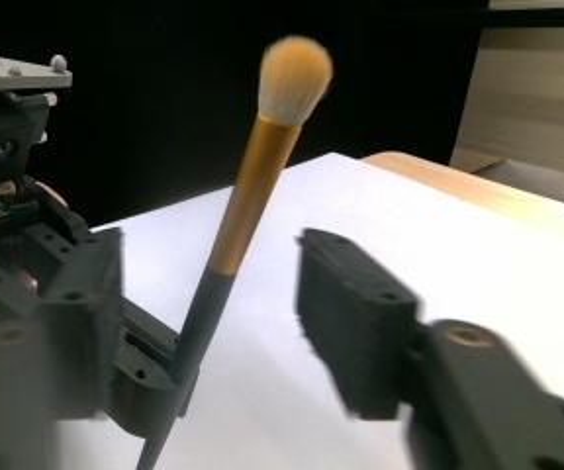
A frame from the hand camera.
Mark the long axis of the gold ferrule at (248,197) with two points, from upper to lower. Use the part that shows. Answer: (278,119) and (220,272)
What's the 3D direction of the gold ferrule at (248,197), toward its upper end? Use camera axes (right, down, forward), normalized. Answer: [0.36, -0.81, -0.47]
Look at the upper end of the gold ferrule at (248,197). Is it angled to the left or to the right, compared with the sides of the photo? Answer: To the right.
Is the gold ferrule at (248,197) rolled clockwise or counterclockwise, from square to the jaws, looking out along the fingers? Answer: Clockwise.
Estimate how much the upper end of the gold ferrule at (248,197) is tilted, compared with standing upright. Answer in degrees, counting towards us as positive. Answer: 1
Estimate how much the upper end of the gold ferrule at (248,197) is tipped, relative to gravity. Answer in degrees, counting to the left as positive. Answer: -22
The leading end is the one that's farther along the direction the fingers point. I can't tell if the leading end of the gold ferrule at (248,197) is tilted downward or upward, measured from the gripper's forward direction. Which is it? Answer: Downward.
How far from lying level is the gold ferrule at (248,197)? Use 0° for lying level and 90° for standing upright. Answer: 68°.
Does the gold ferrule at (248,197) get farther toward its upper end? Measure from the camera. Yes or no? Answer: No.
